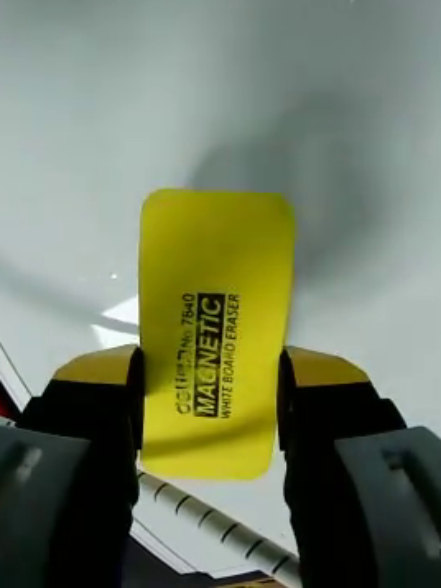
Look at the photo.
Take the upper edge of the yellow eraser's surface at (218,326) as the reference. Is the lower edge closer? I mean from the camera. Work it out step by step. Normal (right, down, forward): [0.00, 0.18, -0.98]
Result: no
